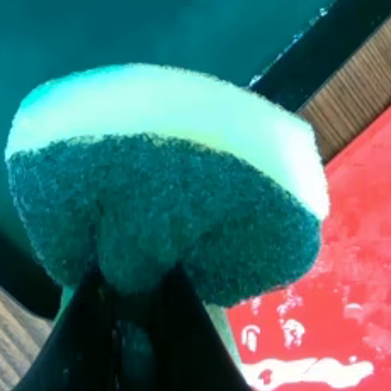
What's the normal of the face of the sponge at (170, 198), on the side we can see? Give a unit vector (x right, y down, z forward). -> (0.05, 0.75, -0.66)
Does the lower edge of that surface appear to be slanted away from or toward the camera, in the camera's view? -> away
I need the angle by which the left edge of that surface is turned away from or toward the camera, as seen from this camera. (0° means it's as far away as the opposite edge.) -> 2° toward
